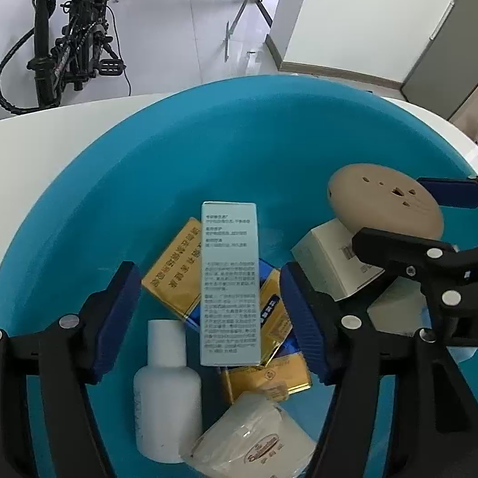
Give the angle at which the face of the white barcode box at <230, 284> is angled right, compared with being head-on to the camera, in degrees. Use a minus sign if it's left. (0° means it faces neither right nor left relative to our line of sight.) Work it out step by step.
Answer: Normal (right, down, forward): [0.11, -0.27, -0.96]
Result: 5
